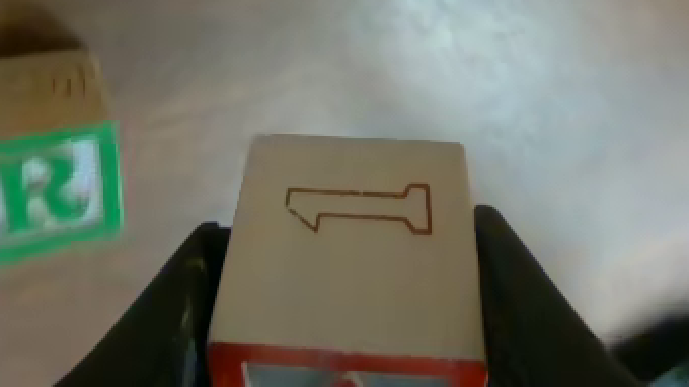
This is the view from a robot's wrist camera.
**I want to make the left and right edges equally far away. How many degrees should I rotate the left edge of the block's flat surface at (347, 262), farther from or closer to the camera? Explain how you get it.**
Normal (right, down, forward): (0.00, -0.64, -0.77)
Result: 0°

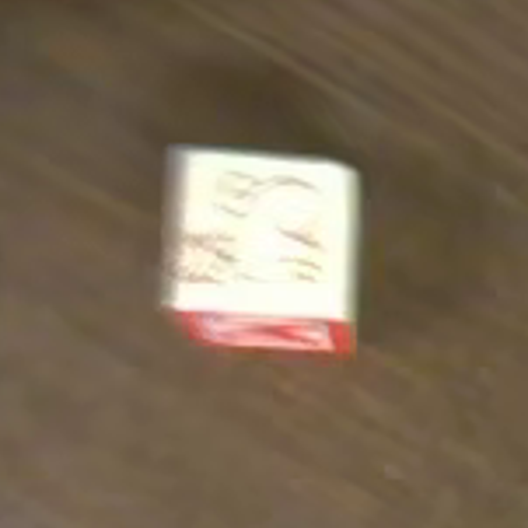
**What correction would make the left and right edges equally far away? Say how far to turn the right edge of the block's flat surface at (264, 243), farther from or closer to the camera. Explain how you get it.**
Normal (right, down, forward): (-0.13, -0.24, -0.96)
Result: turn it 8° farther from the camera

